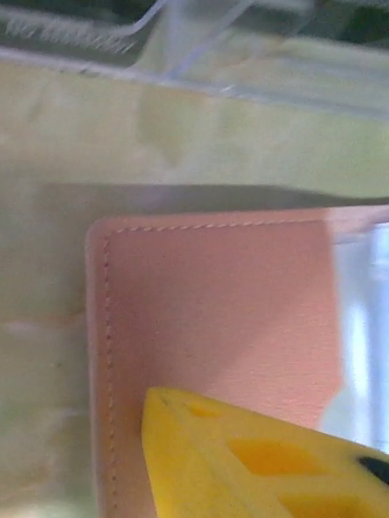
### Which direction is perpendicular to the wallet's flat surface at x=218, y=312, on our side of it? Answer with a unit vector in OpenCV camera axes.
(0.51, 0.04, -0.86)

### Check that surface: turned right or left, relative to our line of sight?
Right

